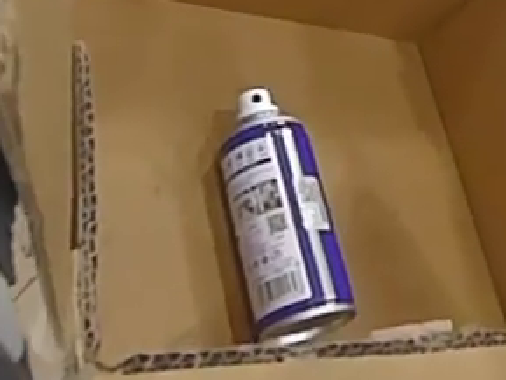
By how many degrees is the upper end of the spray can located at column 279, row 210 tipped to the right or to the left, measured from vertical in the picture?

To the left by 14°.

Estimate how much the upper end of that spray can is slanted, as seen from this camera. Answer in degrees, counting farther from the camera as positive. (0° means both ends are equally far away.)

18

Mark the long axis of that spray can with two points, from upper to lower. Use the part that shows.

column 250, row 90 and column 311, row 339

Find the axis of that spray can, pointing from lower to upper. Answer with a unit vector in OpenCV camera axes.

(-0.22, -0.92, 0.34)

